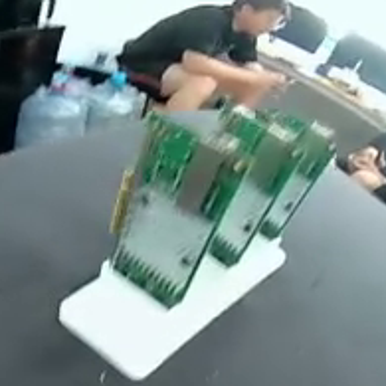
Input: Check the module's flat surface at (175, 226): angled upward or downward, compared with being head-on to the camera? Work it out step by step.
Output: Normal (right, down, forward): x=-0.51, y=0.25, z=-0.82
Result: Down.
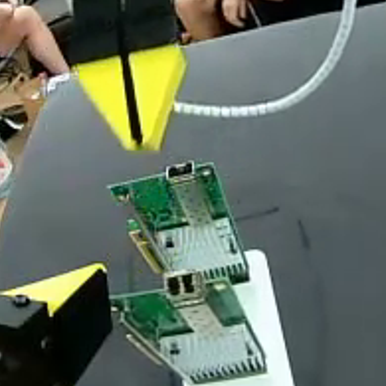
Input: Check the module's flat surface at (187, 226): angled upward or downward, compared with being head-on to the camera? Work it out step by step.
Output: Normal (right, down, forward): x=0.03, y=0.72, z=-0.69
Result: Down.
